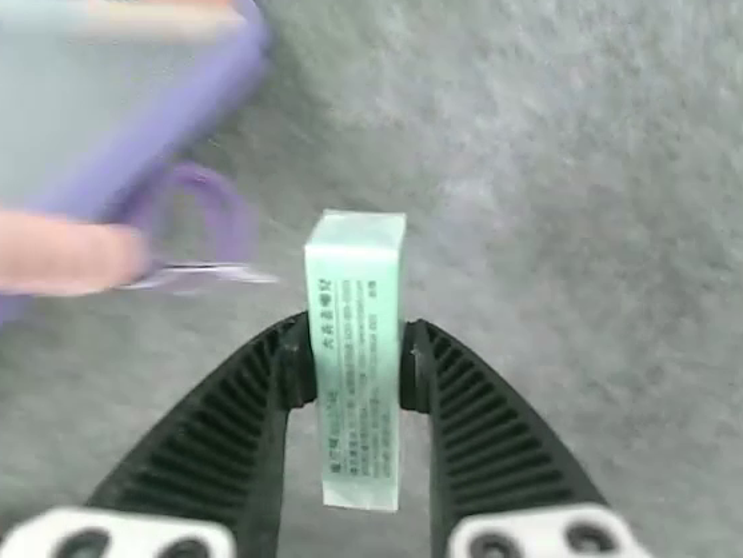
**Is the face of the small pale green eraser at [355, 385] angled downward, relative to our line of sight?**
Yes

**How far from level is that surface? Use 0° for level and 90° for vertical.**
28 degrees

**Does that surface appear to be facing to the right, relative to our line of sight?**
No

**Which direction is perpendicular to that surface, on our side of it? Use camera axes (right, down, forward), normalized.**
[-0.18, 0.51, -0.84]

